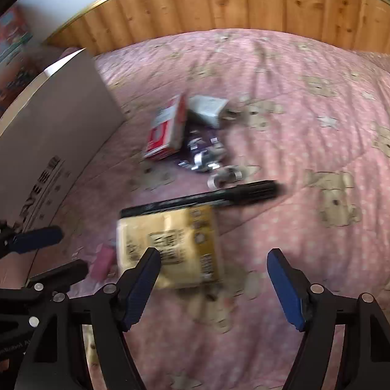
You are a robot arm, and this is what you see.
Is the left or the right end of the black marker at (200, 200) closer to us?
right
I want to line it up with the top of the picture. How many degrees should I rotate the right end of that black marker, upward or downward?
turn it 9 deg down
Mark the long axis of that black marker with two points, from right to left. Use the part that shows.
(281, 187) and (119, 213)
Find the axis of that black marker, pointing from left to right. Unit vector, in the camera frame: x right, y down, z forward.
(0.98, -0.16, -0.15)
